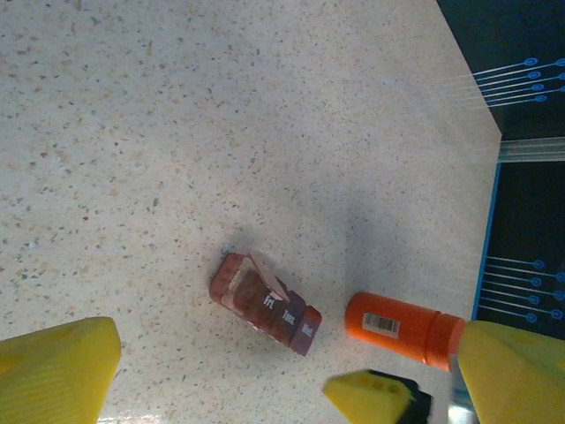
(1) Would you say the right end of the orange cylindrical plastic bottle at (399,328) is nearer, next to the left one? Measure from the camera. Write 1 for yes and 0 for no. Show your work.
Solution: Ends: right (459,350); left (346,309)
Axis, left to right (right, down, forward): [0.69, 0.10, -0.71]
Result: 1
